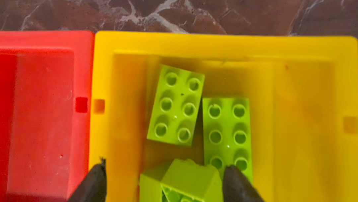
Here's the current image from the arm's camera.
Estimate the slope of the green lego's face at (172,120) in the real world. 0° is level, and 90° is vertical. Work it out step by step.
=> Normal (right, down, forward): (0.14, 0.20, -0.97)
Up: (-0.08, 0.13, -0.99)
Result: 13°
